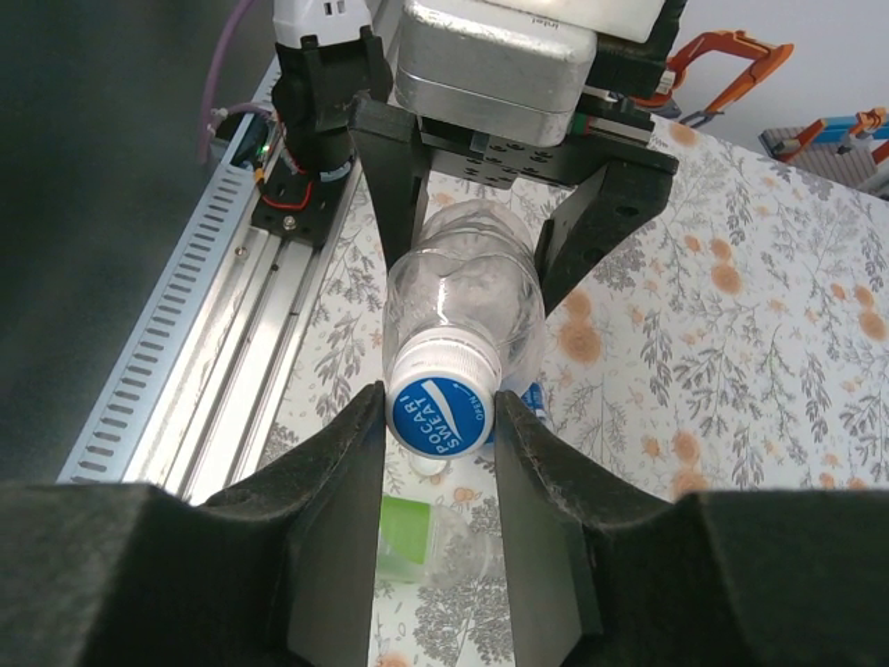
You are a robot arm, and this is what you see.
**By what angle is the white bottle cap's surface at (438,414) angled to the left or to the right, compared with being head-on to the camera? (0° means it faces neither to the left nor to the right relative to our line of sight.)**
left by 2°

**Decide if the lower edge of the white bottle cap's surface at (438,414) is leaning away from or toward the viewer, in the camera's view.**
away

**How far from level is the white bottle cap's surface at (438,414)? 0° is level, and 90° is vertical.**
49°

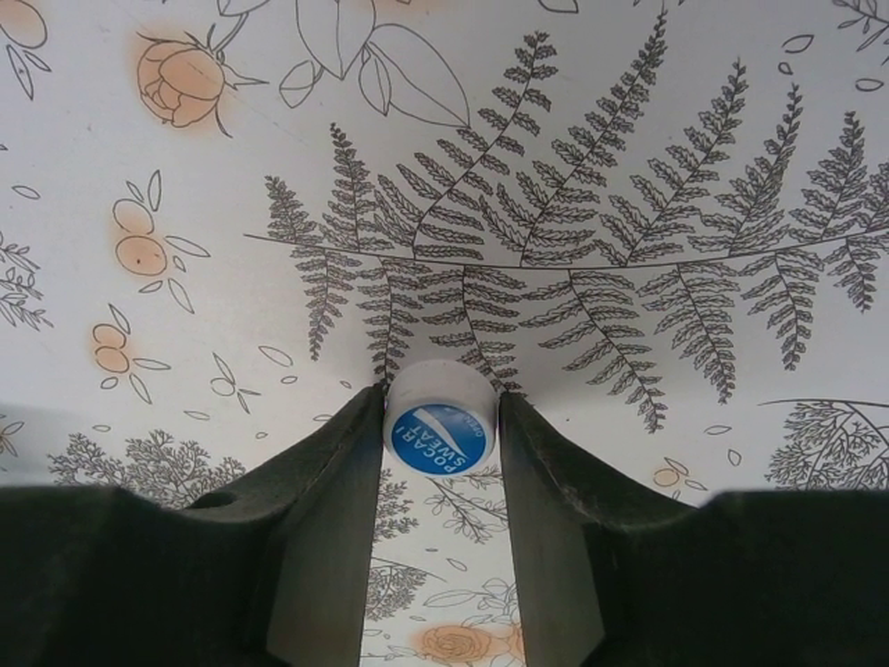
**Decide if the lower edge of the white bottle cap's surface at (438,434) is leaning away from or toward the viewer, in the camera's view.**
away

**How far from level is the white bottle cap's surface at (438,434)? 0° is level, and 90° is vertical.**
4°

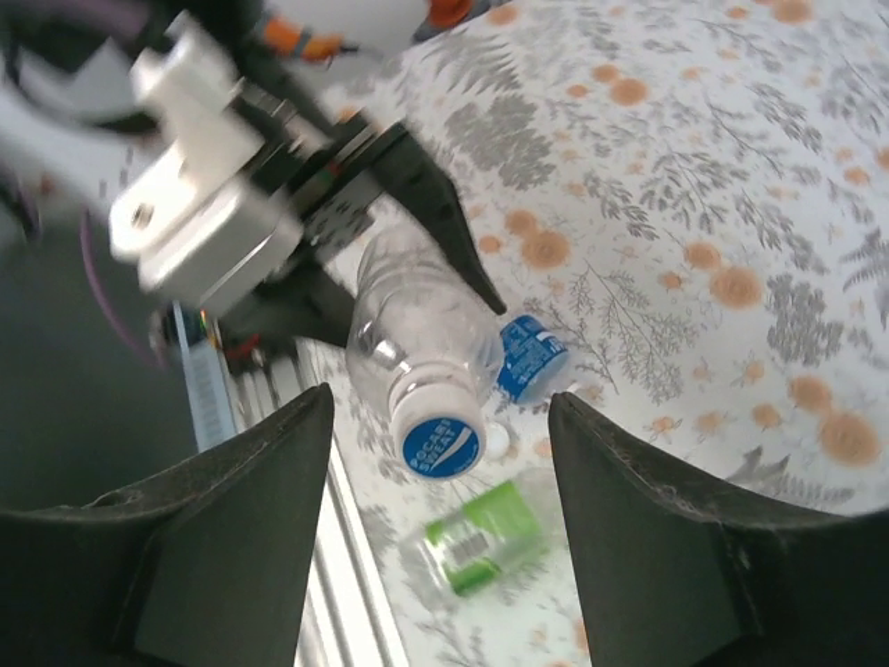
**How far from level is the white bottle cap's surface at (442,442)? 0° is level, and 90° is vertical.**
53°

